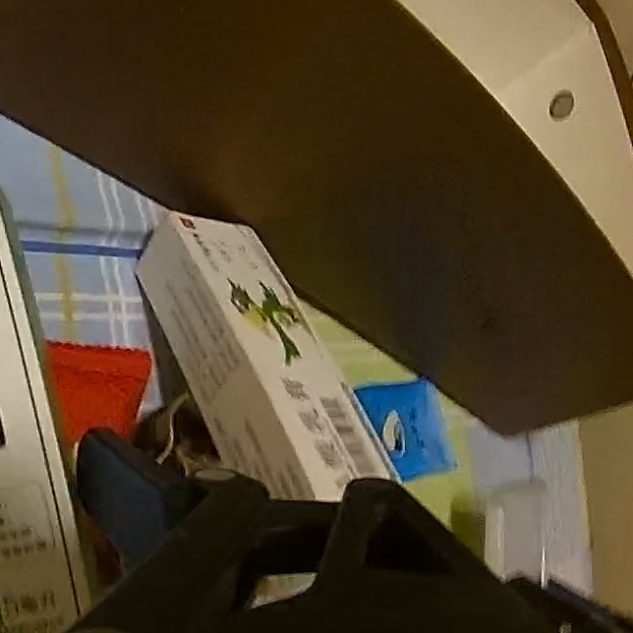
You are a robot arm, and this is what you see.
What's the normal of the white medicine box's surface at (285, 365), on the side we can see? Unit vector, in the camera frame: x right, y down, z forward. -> (0.57, -0.70, -0.44)
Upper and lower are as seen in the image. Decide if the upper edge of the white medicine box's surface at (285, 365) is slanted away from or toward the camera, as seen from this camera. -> Away
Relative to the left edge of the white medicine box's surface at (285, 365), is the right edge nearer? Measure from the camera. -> No
